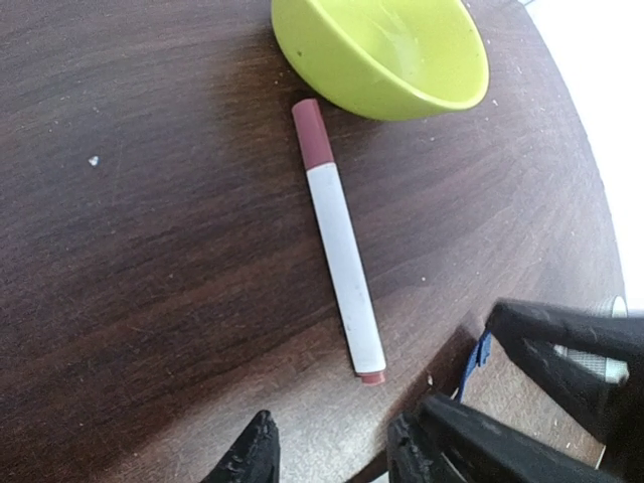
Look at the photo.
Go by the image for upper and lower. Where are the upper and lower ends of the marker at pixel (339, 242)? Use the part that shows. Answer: (302, 100) and (374, 384)
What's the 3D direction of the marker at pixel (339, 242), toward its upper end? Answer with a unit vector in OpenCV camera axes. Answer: x=-0.24, y=-0.97, z=0.02
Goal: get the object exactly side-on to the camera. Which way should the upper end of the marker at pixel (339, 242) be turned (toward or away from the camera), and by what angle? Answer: turn it toward the camera by 1 degree
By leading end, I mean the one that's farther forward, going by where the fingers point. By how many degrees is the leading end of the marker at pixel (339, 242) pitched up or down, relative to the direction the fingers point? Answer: up by 67 degrees
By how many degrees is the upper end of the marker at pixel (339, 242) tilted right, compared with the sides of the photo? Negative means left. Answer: -14
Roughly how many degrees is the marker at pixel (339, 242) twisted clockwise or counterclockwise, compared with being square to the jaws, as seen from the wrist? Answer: counterclockwise by 16 degrees
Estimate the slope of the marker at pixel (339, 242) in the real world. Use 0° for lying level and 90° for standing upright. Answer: 1 degree
